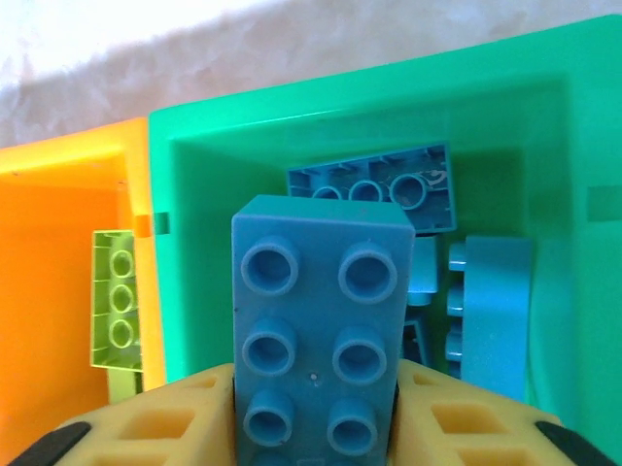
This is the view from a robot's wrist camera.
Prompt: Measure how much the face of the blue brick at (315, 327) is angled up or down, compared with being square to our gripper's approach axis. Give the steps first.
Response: Normal (right, down, forward): (-0.08, 0.24, -0.97)
Fingers: (0.00, -0.43, 0.91)
Result: up by 11°

